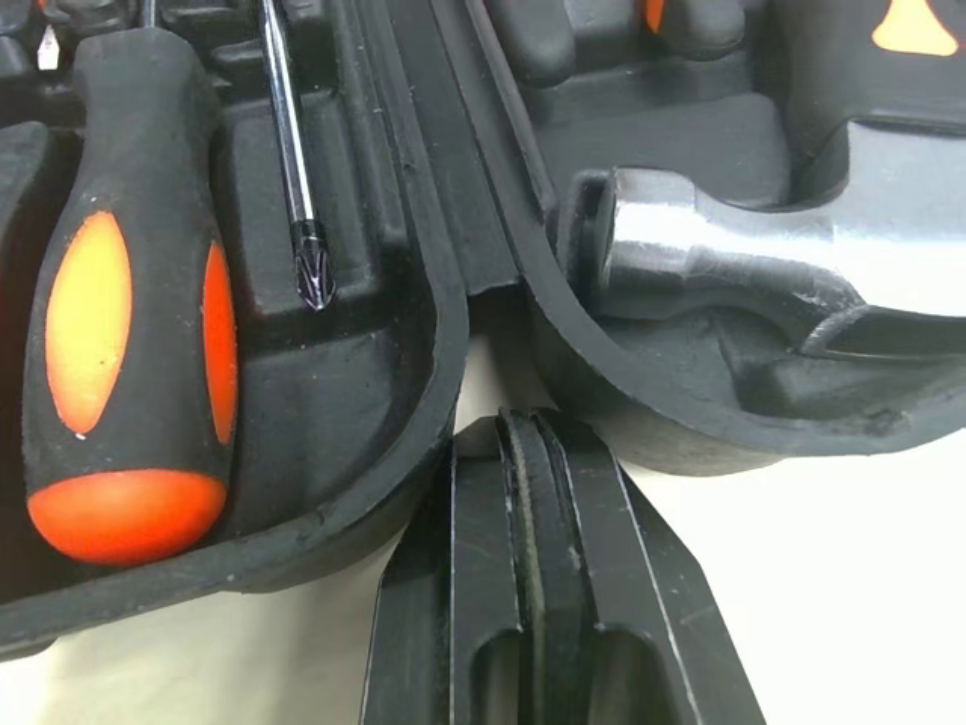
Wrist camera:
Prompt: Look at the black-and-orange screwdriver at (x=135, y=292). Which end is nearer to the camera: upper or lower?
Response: Lower.

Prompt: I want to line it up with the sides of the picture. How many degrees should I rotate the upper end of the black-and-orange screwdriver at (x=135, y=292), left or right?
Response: Turn it 3° left.

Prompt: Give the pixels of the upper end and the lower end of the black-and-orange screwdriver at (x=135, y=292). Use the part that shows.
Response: (x=154, y=2) and (x=119, y=565)

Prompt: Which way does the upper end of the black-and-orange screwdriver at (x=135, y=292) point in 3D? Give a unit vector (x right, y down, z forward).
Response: (-0.20, -0.88, 0.44)

